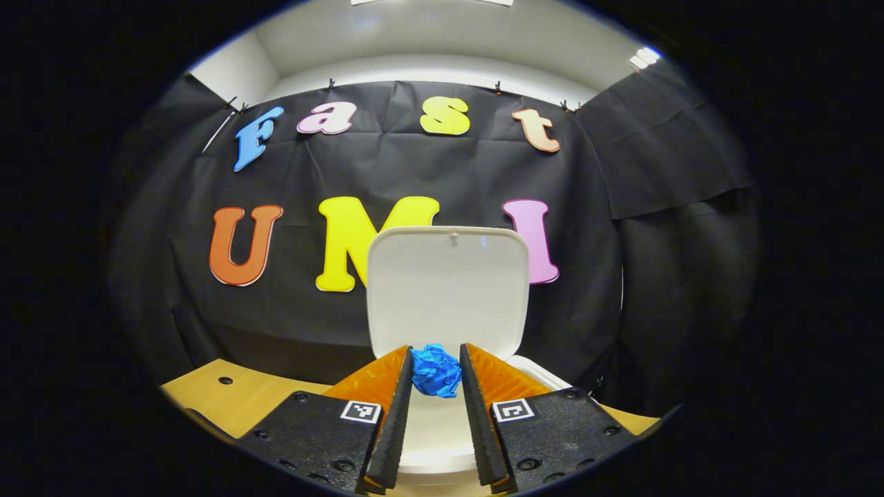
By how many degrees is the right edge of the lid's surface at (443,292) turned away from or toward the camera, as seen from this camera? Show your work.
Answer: Normal (right, down, forward): x=0.17, y=-0.01, z=-0.99
Result: away from the camera by 10 degrees
